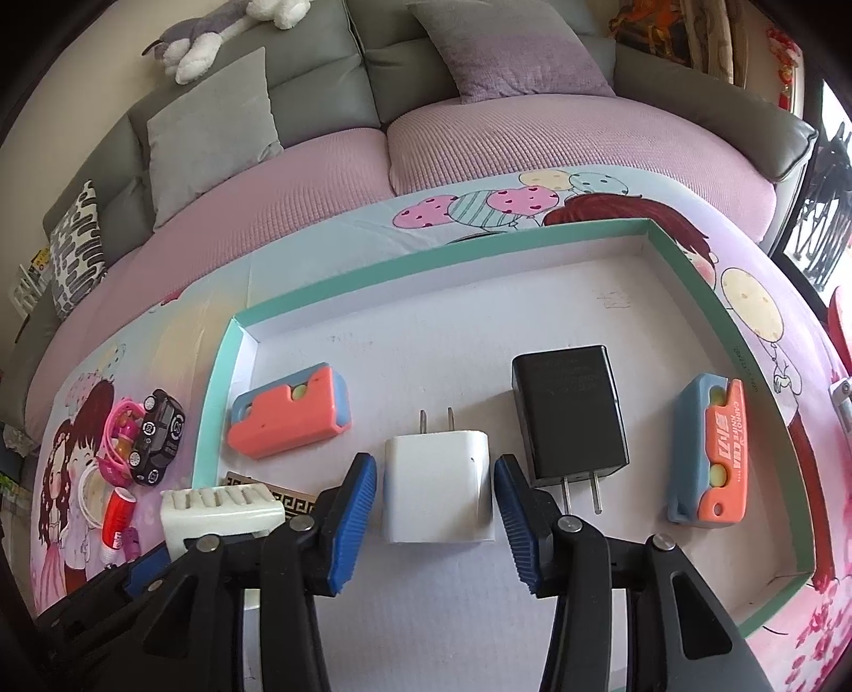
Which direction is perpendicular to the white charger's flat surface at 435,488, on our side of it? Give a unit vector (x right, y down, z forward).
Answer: [-0.16, -0.52, -0.84]
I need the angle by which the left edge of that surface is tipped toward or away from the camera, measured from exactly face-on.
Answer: away by 8 degrees
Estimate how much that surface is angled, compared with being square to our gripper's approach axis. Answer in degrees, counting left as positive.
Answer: 11
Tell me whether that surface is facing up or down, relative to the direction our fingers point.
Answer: up
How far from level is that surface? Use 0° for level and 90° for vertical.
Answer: 6 degrees
